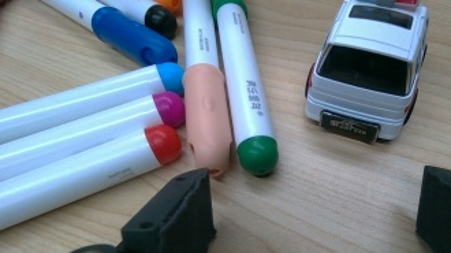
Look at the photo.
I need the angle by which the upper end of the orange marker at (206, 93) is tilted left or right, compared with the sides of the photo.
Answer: 7° left
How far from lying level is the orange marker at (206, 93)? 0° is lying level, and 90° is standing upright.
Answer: 1°
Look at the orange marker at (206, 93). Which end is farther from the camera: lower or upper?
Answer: upper
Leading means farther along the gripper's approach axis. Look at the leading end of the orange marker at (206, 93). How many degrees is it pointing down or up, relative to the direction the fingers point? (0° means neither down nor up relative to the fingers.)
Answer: 44° up
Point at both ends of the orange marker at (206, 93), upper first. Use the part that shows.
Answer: (195, 0) and (215, 175)
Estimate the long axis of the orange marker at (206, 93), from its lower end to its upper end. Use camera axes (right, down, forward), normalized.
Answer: (-0.11, -0.80, 0.59)
